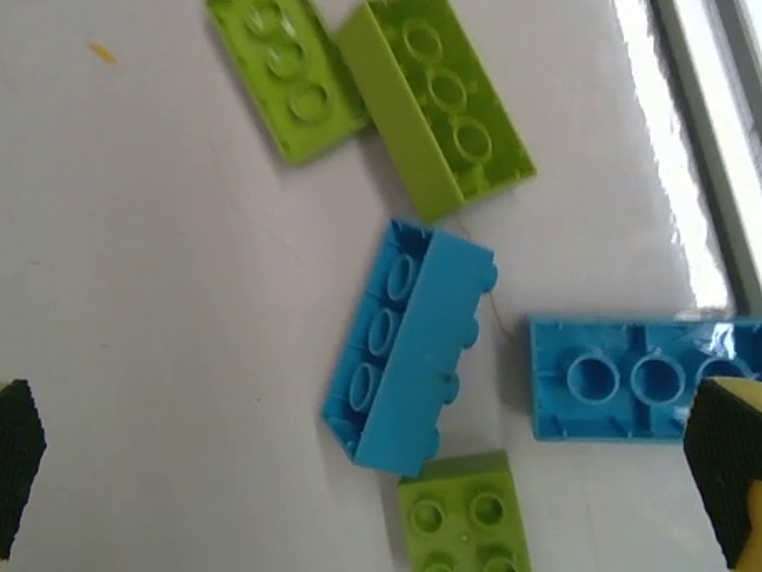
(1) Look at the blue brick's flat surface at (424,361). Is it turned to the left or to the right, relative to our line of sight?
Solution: to the right
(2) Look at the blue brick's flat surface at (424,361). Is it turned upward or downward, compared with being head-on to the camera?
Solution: downward
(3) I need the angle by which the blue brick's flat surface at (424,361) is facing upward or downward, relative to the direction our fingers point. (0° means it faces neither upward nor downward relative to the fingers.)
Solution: 22 degrees upward
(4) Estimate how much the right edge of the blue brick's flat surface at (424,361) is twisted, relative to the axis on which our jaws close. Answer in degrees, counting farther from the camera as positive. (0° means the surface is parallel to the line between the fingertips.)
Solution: 20
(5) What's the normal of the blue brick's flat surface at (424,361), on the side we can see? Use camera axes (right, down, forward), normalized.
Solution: x=0.38, y=0.22, z=-0.90
